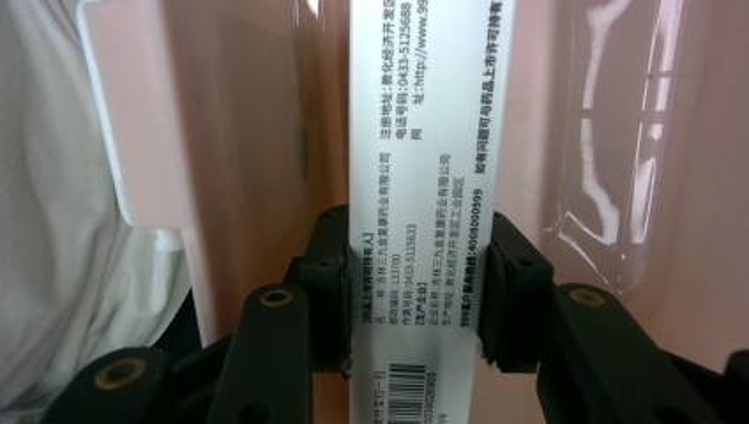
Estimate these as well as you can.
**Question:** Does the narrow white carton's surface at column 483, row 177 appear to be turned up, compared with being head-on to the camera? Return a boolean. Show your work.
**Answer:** Normal (right, down, forward): [-0.08, 0.31, -0.95]
Result: false

